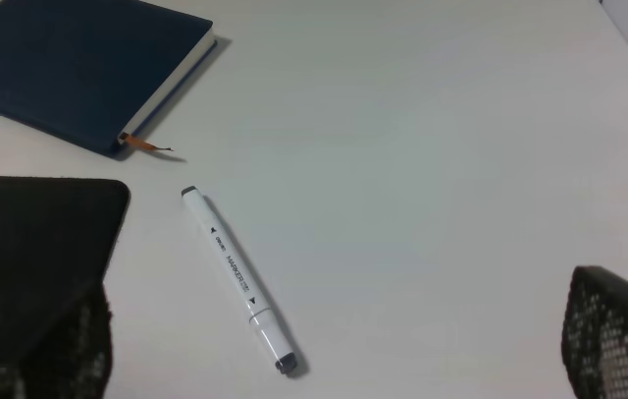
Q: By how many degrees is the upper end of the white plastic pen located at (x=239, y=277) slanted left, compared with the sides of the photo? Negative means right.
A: 29
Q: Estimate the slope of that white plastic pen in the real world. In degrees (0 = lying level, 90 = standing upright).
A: 1 degree
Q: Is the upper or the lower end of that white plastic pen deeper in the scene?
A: upper
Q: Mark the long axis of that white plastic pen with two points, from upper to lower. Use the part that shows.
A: (x=189, y=187) and (x=291, y=371)
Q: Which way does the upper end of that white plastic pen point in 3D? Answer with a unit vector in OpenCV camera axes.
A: (-0.50, -0.70, 0.50)
